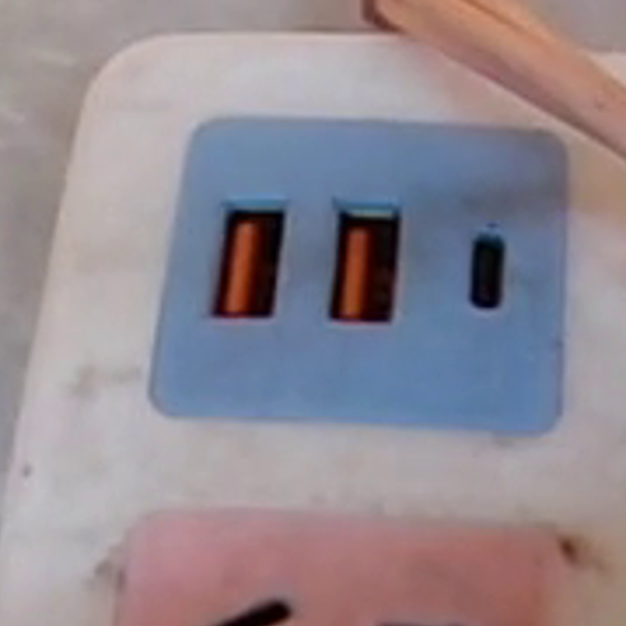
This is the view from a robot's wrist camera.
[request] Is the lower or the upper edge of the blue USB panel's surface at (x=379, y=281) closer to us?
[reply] The lower edge.
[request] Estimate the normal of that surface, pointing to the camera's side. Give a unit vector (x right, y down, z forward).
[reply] [-0.02, -0.49, -0.87]
